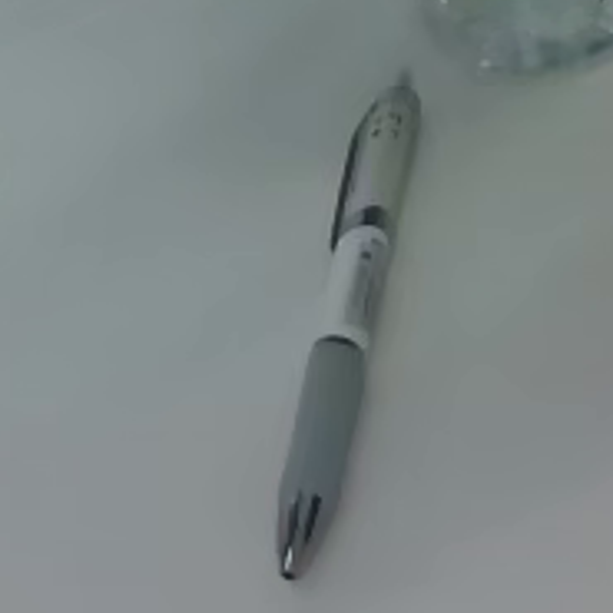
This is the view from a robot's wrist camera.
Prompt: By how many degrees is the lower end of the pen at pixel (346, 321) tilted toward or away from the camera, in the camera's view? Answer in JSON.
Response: {"direction": "toward", "degrees": 43}

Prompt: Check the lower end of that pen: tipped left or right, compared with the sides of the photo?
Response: Left.

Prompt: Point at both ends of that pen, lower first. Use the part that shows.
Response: (294, 580) and (396, 72)

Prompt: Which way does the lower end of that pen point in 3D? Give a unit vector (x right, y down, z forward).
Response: x=-0.16, y=0.72, z=-0.68

